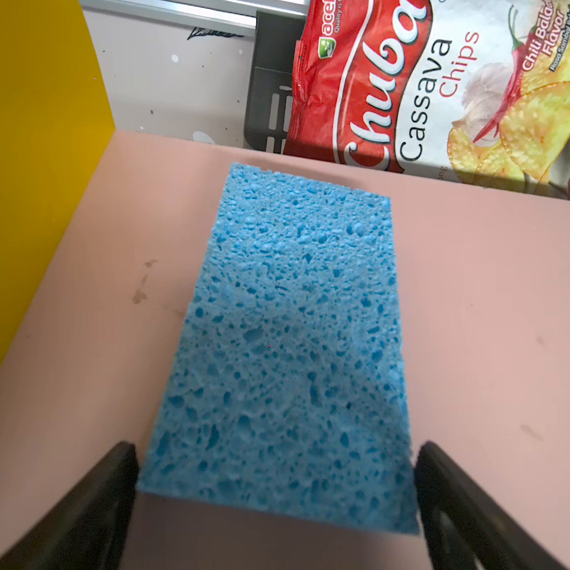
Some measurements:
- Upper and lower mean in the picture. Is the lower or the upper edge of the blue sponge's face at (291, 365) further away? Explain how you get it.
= Normal (right, down, forward): (0.17, -0.52, -0.83)
Result: Upper.
